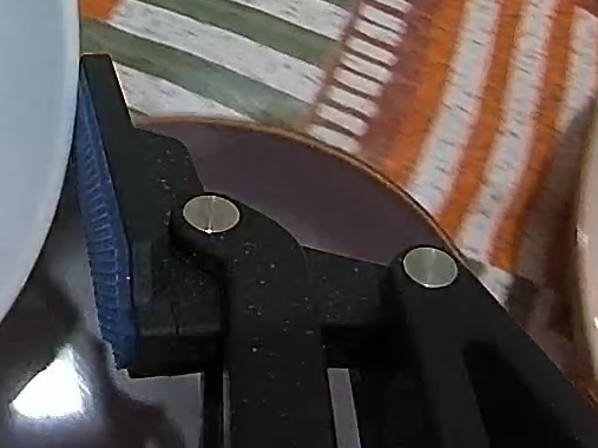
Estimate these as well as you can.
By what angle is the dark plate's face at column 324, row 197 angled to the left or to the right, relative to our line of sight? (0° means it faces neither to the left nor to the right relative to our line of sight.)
Right by 13°

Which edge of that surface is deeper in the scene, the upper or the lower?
Upper

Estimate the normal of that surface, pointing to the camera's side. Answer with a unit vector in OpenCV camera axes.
x=0.19, y=-0.31, z=-0.93

